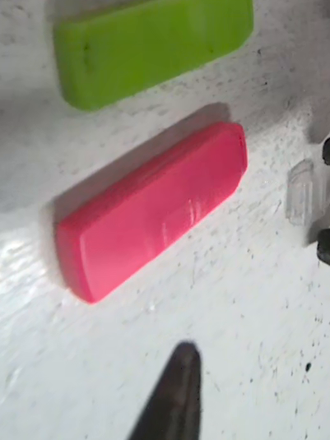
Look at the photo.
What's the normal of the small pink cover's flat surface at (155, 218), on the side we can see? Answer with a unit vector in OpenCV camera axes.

[0.68, 0.27, -0.68]

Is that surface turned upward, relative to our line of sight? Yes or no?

No

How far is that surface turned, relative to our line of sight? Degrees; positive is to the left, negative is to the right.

-44

